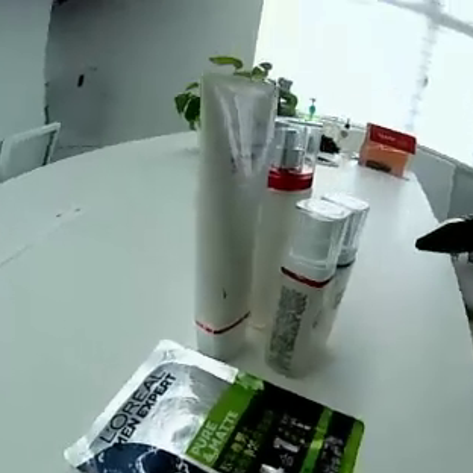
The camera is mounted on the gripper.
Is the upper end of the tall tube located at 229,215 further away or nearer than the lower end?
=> Nearer
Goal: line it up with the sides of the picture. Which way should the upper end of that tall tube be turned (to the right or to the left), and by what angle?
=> Turn it left by 6 deg
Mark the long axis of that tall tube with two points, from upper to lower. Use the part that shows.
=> 246,77 and 217,358
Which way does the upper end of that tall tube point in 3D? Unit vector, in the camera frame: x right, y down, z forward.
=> (0.10, -0.92, -0.39)
